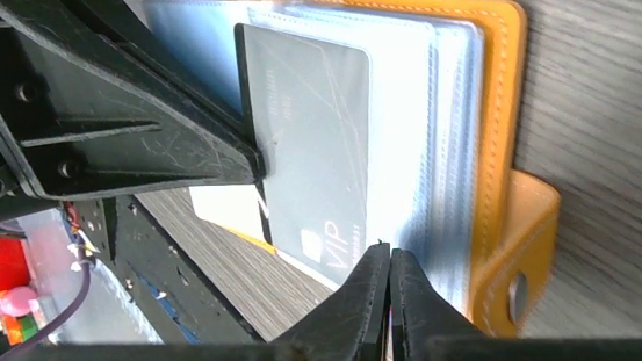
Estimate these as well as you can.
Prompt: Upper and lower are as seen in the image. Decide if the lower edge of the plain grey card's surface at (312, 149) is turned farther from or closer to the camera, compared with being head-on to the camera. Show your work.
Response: Normal (right, down, forward): [-0.69, 0.30, -0.65]
Result: Farther from the camera

